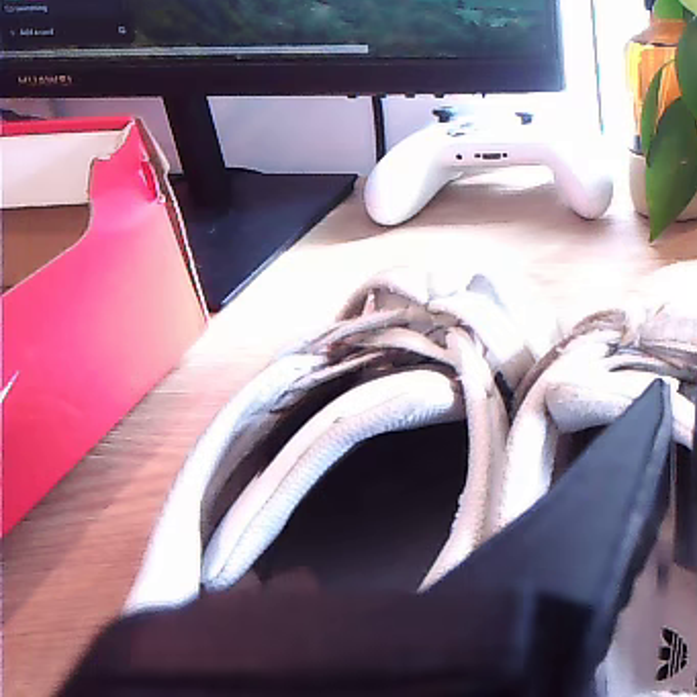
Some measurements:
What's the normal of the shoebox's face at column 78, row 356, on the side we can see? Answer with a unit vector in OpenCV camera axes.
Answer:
(0.89, 0.12, -0.44)
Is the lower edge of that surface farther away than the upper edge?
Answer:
yep
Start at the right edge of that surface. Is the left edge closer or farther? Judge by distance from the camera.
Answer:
closer
